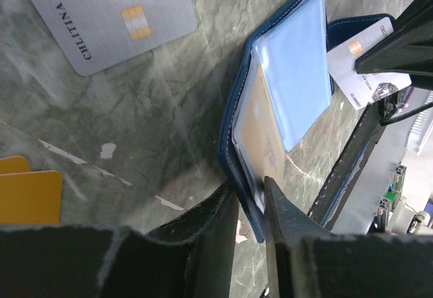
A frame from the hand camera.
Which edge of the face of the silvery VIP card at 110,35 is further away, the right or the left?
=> Right.
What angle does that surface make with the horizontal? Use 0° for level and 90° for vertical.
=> 0 degrees.
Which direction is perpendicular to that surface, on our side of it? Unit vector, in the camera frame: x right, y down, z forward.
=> x=0.66, y=0.34, z=-0.67
